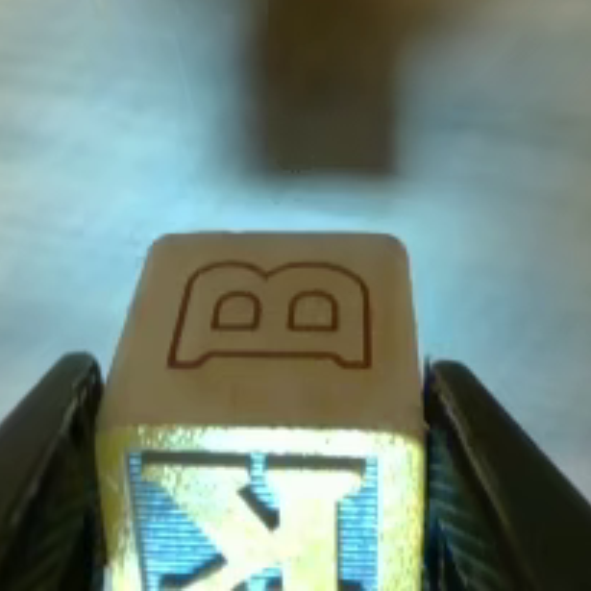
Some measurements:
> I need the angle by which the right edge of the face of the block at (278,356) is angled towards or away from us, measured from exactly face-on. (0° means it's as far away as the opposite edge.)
towards by 3°
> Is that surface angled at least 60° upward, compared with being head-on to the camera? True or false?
false
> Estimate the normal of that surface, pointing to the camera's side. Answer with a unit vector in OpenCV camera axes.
[-0.02, -0.77, -0.63]
